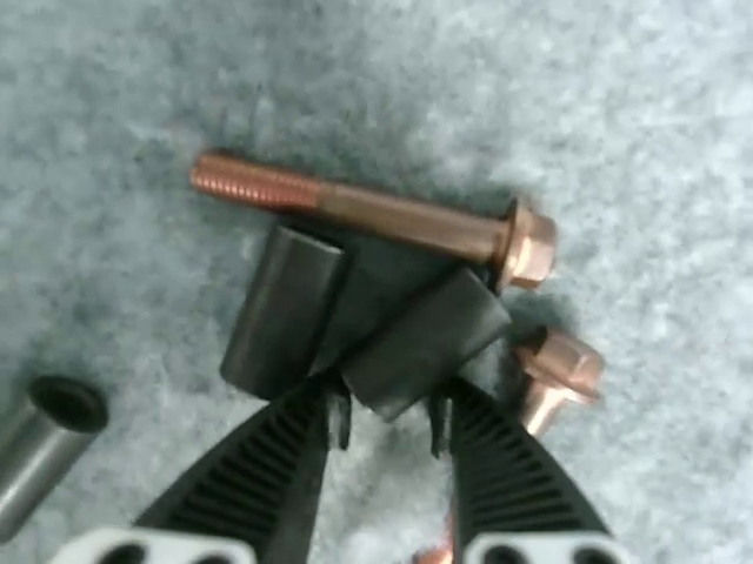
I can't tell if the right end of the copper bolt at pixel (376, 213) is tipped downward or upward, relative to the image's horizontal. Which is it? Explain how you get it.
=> Ends: right (554, 255); left (191, 167)
Result: Down.
